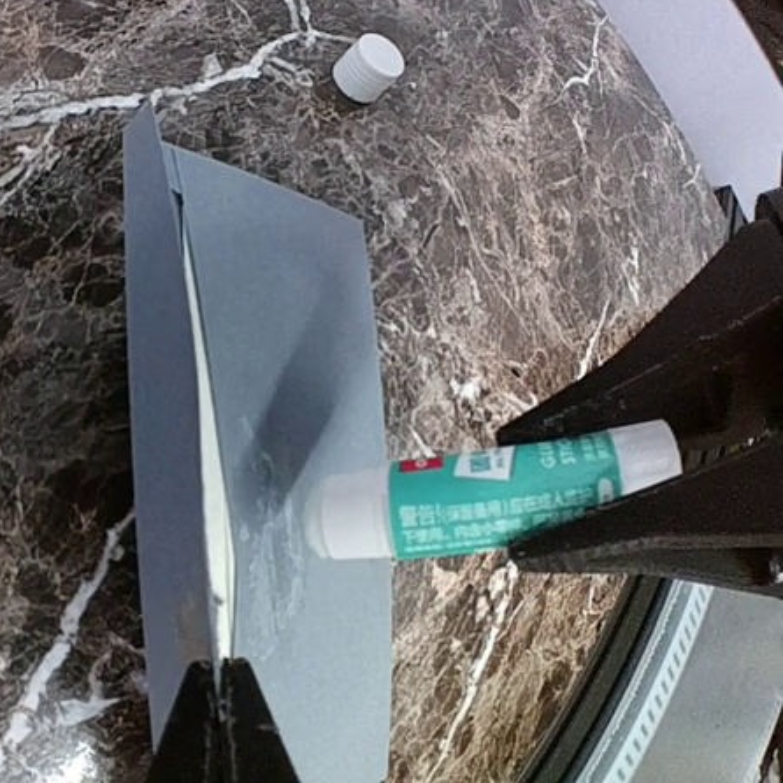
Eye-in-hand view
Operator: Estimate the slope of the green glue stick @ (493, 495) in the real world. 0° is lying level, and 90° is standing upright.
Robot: 48°
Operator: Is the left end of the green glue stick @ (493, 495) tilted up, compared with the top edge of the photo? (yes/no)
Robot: No
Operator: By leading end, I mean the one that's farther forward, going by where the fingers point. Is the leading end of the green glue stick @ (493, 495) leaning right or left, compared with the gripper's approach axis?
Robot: Left
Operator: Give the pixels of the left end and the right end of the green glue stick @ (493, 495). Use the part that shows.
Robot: (306, 535) and (677, 443)
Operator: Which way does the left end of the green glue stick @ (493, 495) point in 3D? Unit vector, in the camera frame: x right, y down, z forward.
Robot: (-0.96, 0.25, 0.13)
